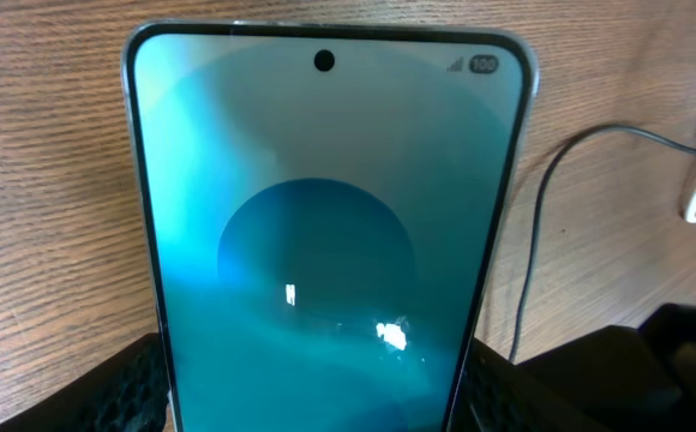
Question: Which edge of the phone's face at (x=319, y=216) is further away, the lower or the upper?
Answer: the lower edge

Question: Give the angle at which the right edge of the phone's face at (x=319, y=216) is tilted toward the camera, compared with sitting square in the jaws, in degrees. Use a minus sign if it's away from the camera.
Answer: 2

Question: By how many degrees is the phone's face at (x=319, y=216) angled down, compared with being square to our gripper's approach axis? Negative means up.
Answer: -5

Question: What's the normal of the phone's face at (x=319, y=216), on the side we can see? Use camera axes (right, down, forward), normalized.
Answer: [0.04, 0.36, -0.93]

